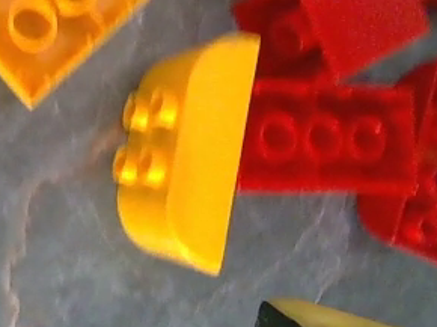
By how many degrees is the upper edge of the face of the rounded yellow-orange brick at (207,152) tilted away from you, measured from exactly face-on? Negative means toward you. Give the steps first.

Normal (right, down, forward): (0.54, 0.00, -0.84)
Result: 1

